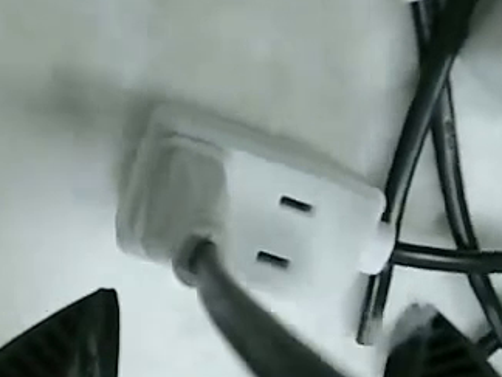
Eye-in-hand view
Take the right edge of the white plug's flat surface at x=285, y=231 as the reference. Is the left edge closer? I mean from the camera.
Yes.
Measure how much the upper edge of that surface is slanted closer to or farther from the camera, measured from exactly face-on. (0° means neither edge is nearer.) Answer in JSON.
{"direction": "closer", "degrees": 22}
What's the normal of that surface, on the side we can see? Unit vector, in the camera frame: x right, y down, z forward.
(0.13, 0.32, -0.94)
